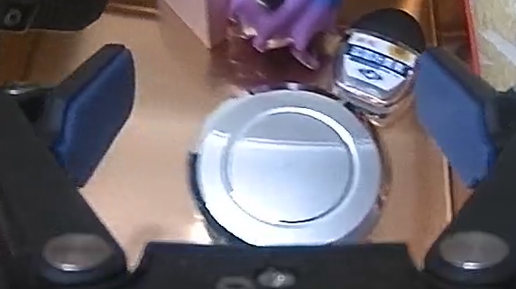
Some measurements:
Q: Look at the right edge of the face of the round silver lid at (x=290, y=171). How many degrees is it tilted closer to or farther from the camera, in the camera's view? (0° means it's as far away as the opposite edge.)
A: 4 deg farther from the camera
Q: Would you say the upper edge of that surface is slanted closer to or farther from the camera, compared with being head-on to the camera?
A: farther from the camera
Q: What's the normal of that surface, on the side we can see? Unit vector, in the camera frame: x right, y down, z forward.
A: [0.03, -0.43, -0.90]
